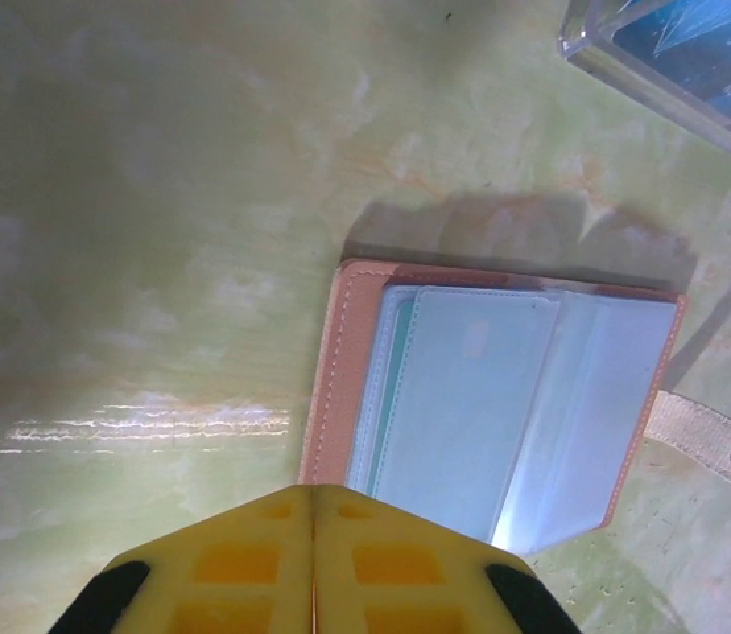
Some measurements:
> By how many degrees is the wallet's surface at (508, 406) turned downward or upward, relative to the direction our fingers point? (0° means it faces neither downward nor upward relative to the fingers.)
up by 11°
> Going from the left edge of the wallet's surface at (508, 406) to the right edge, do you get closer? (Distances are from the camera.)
no
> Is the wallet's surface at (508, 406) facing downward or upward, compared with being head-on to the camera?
down
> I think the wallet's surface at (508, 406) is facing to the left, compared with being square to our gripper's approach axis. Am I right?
no
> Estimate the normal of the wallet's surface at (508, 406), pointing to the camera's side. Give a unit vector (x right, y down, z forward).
x=0.54, y=0.28, z=-0.79
